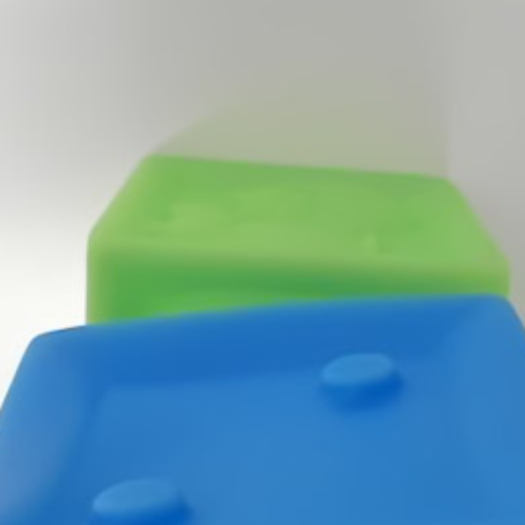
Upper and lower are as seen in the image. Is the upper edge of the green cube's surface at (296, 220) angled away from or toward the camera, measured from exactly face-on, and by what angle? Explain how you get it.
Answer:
Normal (right, down, forward): x=0.06, y=-0.95, z=-0.31
Result: 75 degrees away
